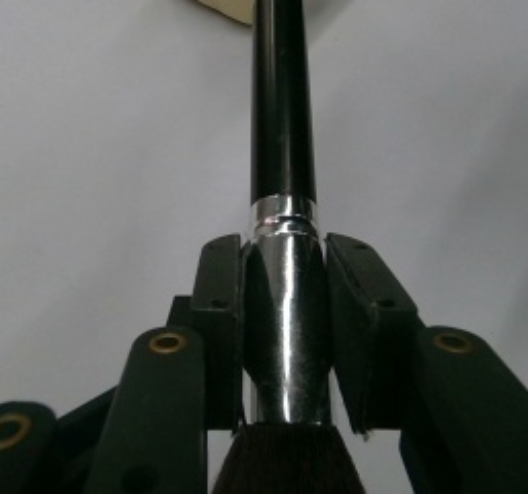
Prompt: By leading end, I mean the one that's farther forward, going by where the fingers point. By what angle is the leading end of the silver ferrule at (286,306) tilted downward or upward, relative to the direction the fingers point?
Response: Upward by 54°

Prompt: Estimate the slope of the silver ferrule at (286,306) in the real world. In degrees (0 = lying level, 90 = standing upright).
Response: 6°

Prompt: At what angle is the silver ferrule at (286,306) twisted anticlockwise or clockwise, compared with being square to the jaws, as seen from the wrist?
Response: Anticlockwise by 2°

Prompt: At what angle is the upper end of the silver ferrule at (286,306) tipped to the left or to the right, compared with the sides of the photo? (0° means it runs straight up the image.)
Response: To the left by 3°

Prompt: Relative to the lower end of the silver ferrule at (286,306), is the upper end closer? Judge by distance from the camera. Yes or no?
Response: No

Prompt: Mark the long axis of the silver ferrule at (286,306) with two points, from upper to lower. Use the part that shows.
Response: (280,195) and (293,423)

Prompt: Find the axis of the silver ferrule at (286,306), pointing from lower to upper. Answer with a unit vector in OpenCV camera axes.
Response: x=-0.04, y=-0.95, z=0.31

